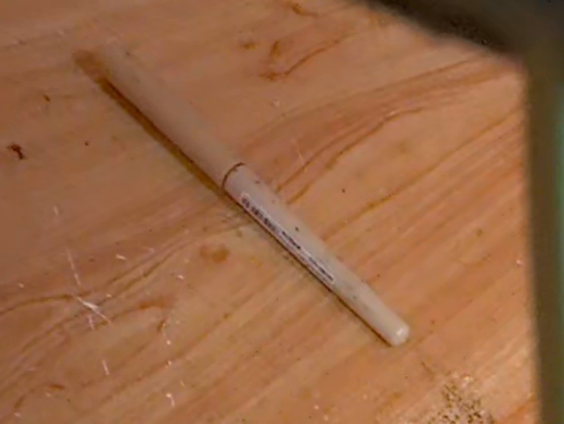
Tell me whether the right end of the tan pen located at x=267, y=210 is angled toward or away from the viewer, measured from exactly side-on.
toward
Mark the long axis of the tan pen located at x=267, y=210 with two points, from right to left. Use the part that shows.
x=404, y=342 and x=100, y=49
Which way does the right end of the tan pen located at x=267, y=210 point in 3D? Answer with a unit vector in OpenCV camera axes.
[0.69, 0.63, -0.35]
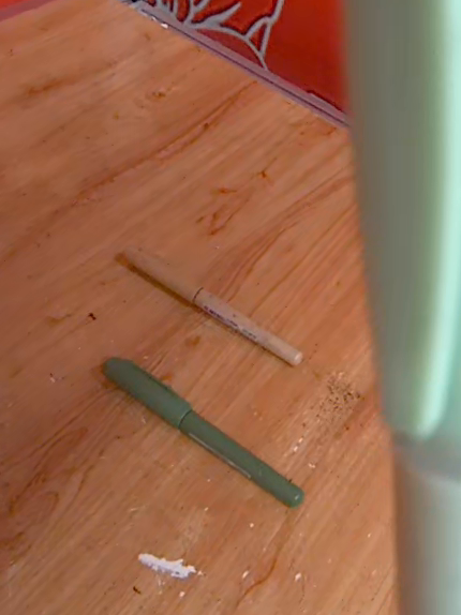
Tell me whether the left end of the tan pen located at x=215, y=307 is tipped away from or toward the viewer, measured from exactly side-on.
away
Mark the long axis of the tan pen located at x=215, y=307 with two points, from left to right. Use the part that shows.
x=124, y=251 and x=301, y=361
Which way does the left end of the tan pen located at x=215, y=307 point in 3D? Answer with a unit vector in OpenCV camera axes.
[-0.80, -0.48, 0.37]
